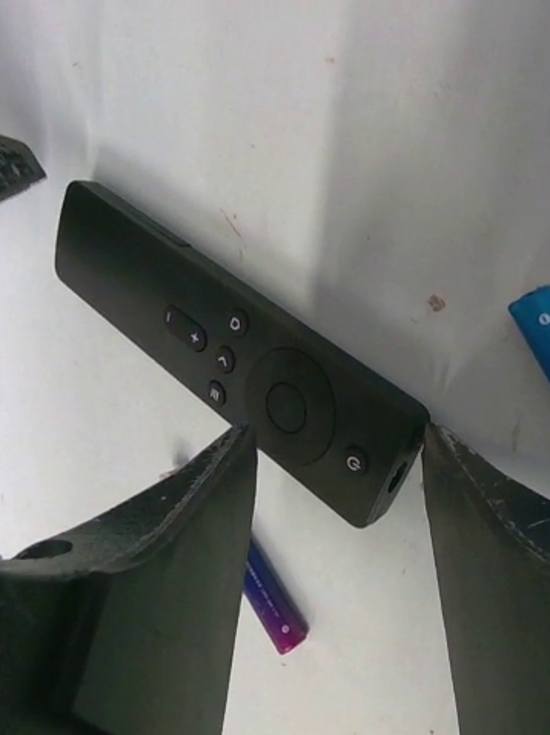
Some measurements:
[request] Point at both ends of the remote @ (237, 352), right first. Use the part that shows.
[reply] (403, 486) and (53, 204)
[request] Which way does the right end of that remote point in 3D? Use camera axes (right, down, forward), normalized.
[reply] (0.68, 0.54, -0.49)
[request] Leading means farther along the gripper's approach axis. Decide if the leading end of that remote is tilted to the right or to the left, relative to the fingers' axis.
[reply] to the left
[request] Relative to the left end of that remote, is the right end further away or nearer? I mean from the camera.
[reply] nearer
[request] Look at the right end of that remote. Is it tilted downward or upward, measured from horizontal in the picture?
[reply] downward
